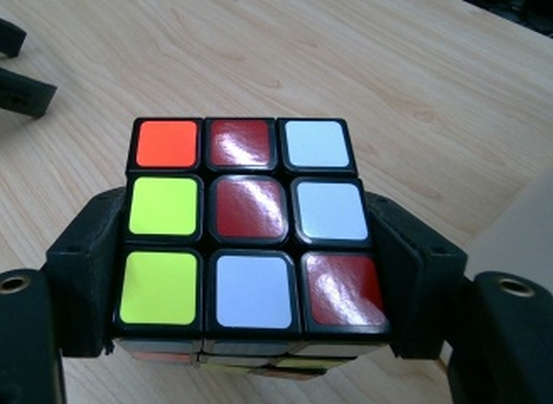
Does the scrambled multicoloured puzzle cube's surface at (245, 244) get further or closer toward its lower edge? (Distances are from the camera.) Closer.
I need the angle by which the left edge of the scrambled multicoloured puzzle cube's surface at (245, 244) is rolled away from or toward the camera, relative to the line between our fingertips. 1 degree away.
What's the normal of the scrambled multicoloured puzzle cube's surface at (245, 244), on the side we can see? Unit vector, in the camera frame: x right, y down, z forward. [0.15, -0.49, -0.86]
